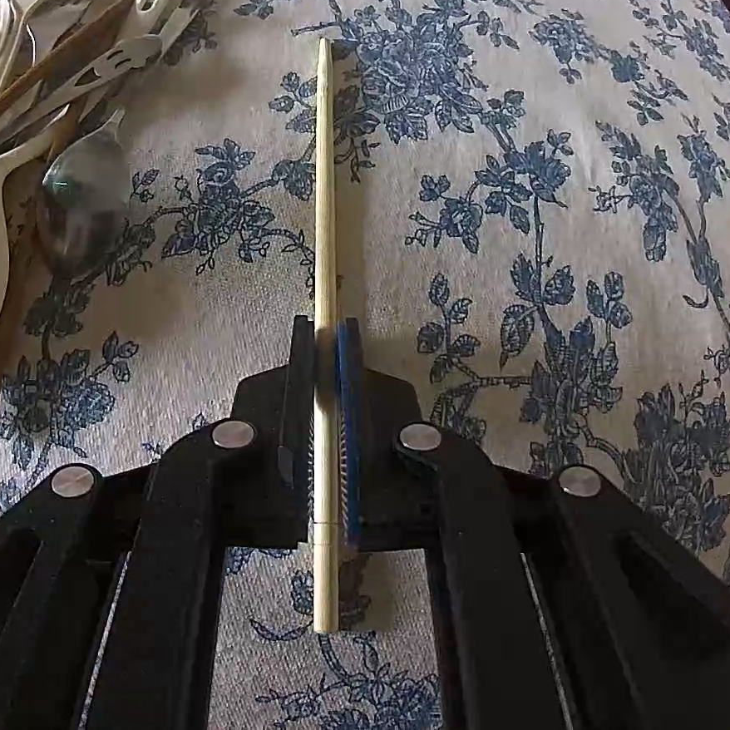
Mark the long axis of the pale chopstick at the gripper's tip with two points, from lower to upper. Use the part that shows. [328, 633] and [323, 38]
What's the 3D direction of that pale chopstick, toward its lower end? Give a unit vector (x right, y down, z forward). (0.04, 0.95, -0.32)
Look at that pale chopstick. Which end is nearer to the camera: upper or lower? the lower end
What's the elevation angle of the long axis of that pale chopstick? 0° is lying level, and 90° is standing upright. 3 degrees
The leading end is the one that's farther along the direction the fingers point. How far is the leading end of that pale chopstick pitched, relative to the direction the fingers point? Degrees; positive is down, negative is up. -39
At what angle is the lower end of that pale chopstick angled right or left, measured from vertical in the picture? 0 degrees
